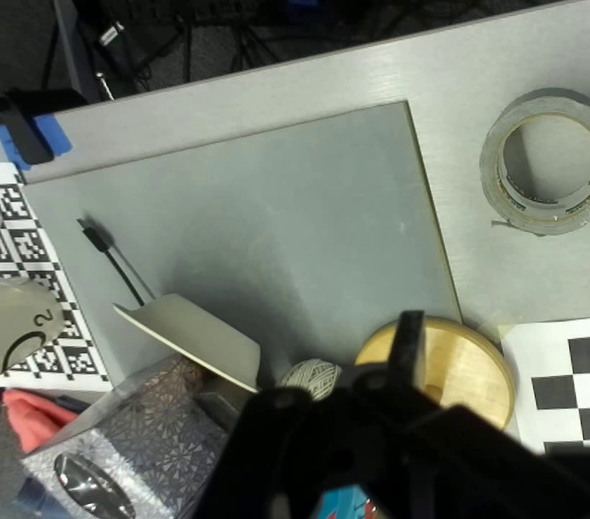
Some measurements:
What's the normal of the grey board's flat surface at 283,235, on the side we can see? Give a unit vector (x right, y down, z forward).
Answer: [-0.43, 0.43, -0.79]
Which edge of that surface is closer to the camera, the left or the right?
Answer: the right edge
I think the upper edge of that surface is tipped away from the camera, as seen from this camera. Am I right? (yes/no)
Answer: no
